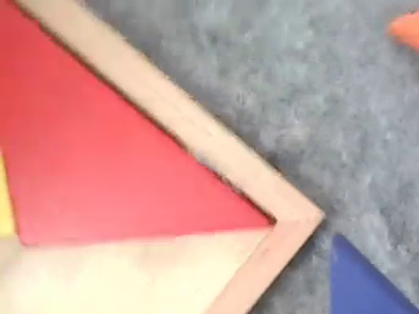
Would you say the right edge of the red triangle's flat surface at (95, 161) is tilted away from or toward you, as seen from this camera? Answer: toward me
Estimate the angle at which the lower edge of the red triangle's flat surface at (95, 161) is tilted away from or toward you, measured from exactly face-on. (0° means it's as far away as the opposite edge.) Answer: 5° toward me
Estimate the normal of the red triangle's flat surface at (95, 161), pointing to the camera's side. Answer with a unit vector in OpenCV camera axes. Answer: (-0.13, -0.10, -0.99)
